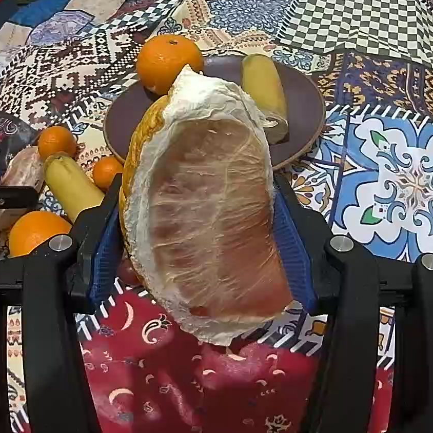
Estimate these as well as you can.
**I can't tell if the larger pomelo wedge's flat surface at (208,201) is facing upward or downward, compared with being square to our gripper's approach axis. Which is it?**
Upward.

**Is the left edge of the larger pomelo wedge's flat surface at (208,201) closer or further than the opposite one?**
Closer.

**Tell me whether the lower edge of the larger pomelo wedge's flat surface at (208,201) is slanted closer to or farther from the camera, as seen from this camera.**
Farther from the camera.

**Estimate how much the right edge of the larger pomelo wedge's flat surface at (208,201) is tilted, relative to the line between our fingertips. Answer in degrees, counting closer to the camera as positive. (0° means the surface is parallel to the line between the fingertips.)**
-16

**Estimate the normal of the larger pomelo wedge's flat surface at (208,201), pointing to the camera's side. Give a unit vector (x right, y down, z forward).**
(0.33, 0.30, -0.89)

